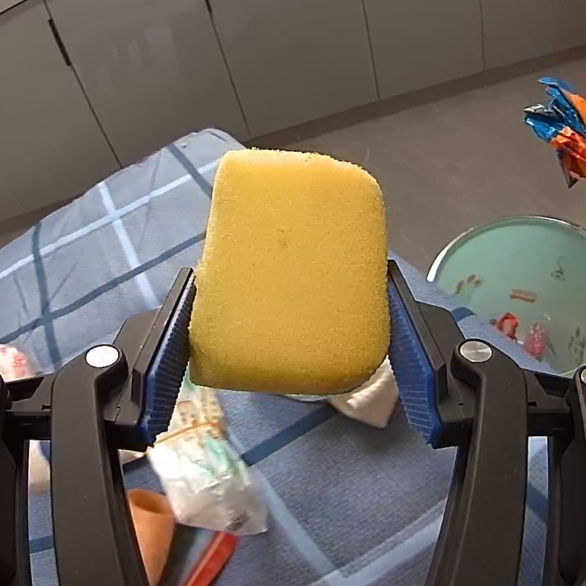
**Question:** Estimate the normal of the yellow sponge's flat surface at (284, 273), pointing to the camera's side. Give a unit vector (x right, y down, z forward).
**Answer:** (0.03, -0.29, -0.96)

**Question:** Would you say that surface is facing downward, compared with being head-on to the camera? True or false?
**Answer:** False

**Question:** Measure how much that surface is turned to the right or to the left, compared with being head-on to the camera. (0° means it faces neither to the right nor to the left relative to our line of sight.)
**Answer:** Right by 1°

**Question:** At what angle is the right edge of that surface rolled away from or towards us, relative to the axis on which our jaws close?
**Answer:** 0°

